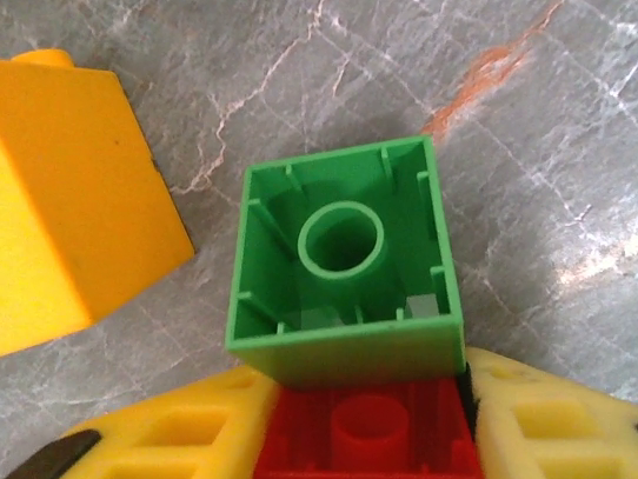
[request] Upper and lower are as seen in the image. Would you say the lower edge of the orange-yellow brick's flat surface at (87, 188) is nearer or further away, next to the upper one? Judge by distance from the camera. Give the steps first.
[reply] Normal (right, down, forward): (0.91, -0.27, -0.32)
Result: nearer
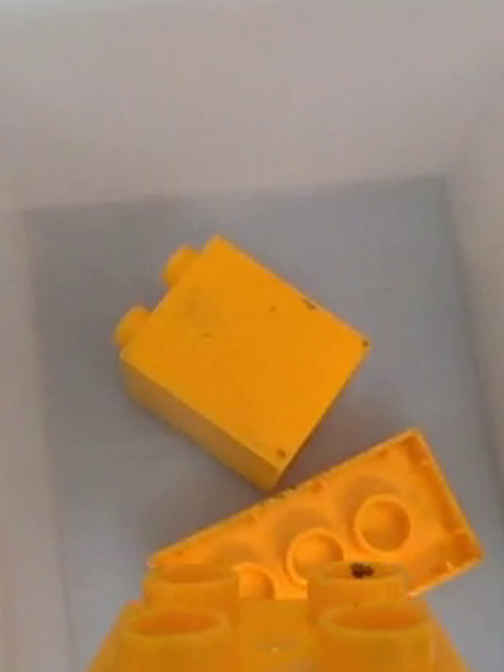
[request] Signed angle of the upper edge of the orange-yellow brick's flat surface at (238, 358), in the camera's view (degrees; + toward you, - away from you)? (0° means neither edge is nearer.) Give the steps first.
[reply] Normal (right, down, forward): (0.06, -0.26, -0.96)
Result: -14
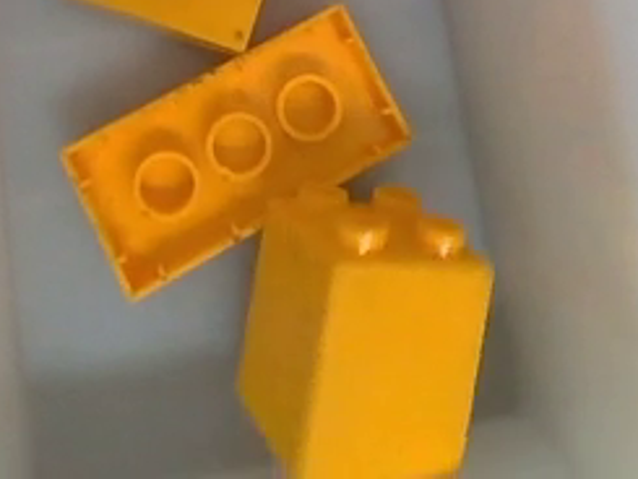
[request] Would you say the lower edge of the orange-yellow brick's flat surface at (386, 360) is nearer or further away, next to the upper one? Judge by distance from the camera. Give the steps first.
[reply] Normal (right, down, forward): (0.14, 0.39, -0.91)
Result: further away
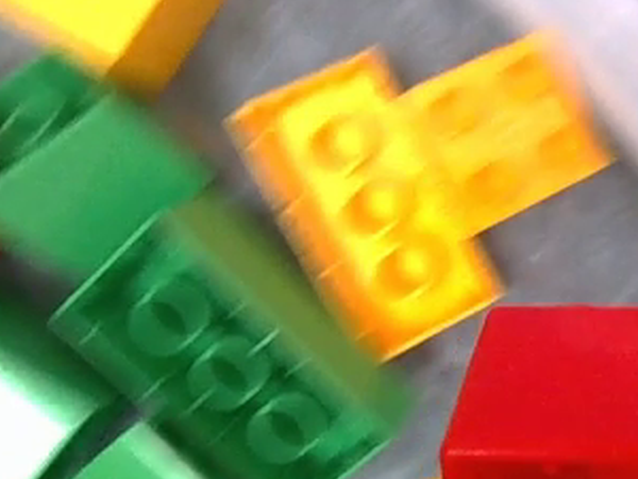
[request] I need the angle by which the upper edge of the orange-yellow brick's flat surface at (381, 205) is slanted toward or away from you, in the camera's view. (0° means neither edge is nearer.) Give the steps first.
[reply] Normal (right, down, forward): (-0.13, 0.00, -0.99)
Result: 2° away
